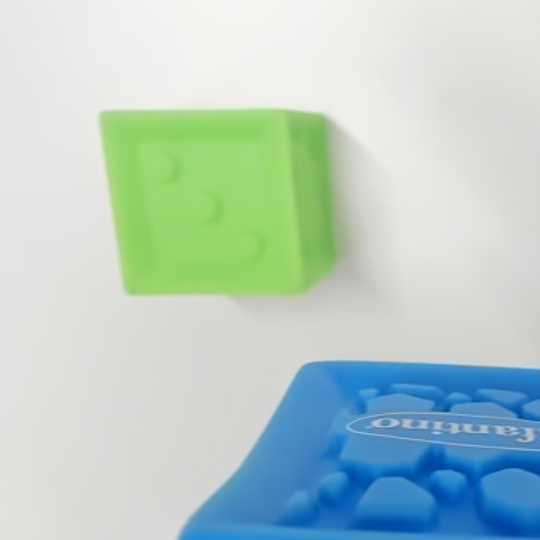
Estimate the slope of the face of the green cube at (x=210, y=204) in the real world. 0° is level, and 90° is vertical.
2 degrees
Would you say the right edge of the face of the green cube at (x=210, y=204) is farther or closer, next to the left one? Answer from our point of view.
Closer
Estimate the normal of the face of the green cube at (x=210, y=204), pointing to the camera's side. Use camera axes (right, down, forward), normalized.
[-0.23, 0.17, -0.96]
